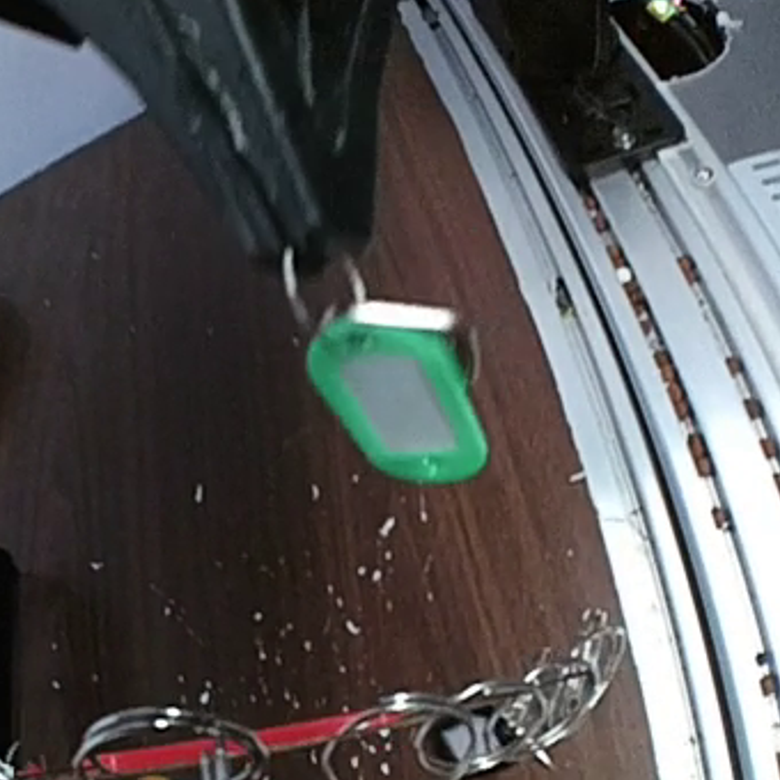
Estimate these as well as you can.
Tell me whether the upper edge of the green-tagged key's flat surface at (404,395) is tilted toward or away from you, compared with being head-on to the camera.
Toward me

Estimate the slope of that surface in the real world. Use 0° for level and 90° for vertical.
79°

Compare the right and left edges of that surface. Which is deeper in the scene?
The left edge

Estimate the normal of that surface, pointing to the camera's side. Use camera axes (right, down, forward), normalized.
(-0.15, 0.77, -0.62)

